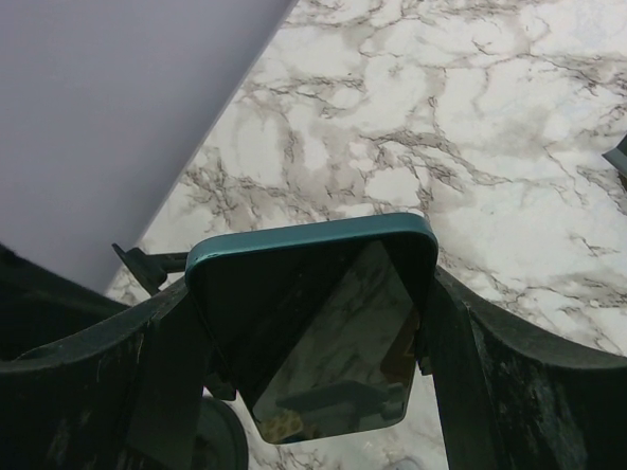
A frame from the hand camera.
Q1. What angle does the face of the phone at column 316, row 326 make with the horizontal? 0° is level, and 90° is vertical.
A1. 68°

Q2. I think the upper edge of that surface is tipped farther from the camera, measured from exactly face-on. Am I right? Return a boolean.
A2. false

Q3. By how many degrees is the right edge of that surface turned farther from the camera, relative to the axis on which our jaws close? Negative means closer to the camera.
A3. 8

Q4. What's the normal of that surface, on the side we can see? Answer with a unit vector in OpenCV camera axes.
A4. x=0.11, y=0.68, z=-0.72

